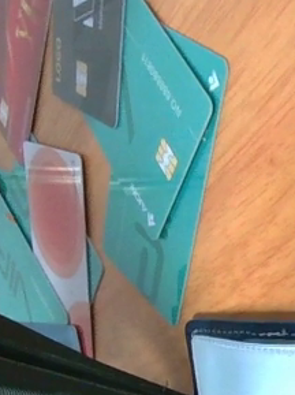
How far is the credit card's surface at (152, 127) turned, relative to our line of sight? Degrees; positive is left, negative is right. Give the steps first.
Normal (right, down, forward): [-0.88, 0.03, -0.47]
Result: 61
